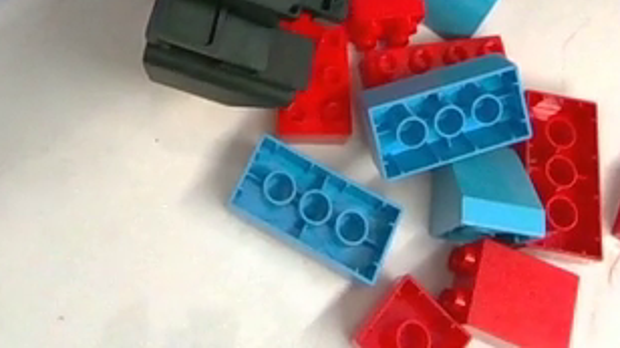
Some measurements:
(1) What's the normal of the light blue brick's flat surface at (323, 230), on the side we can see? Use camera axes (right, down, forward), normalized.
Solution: x=0.11, y=-0.15, z=-0.98
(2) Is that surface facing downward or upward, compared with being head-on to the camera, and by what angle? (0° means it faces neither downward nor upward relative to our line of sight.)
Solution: up by 5°
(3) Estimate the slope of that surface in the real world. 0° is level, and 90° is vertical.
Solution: 1°
